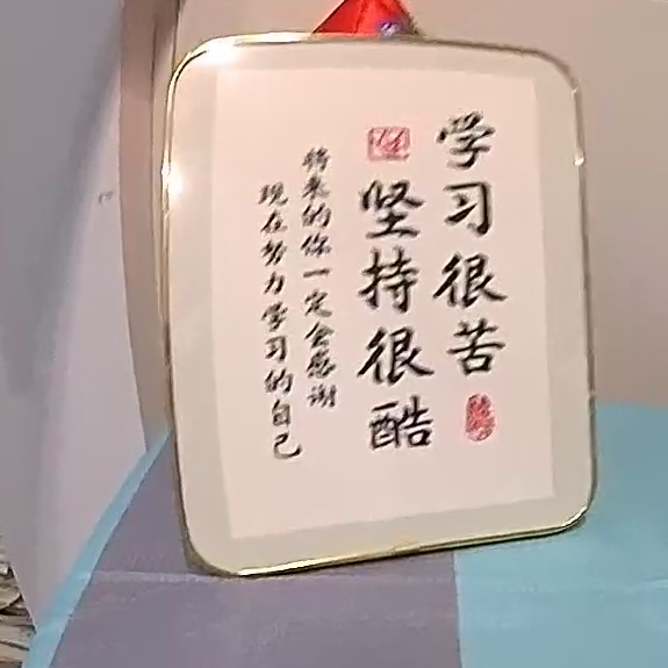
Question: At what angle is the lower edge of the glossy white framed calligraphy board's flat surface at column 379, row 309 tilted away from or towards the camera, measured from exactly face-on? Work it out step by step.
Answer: Normal (right, down, forward): [0.12, -0.10, -0.99]
Result: 7 deg towards the camera

